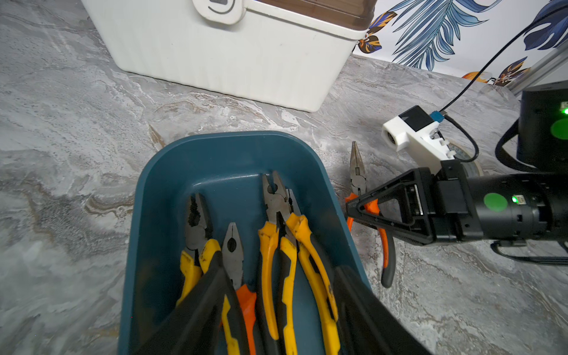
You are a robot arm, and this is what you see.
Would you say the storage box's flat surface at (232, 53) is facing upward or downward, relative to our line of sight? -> downward
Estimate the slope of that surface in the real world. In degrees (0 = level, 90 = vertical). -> 84°
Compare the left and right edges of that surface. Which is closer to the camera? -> the right edge
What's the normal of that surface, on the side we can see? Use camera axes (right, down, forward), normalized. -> (-0.07, 0.91, -0.41)
